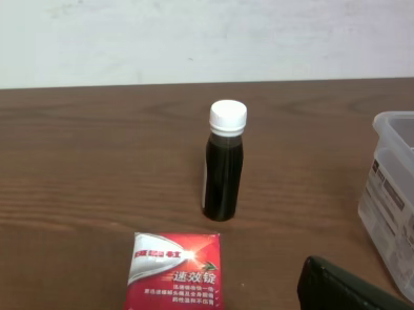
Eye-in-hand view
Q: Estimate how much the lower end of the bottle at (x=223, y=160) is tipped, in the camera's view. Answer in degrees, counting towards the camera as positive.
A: -34
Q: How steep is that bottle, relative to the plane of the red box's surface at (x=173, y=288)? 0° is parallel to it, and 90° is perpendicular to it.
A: 86°
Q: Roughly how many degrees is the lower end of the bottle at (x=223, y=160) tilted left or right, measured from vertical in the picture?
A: left by 8°
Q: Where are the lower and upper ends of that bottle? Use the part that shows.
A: (x=215, y=220) and (x=231, y=100)
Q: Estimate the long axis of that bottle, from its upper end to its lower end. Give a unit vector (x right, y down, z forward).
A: [-0.08, 0.84, 0.53]
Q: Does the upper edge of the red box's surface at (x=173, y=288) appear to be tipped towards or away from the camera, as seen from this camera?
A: away from the camera
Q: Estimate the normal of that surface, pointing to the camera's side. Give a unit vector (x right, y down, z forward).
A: [0.05, -0.81, -0.58]
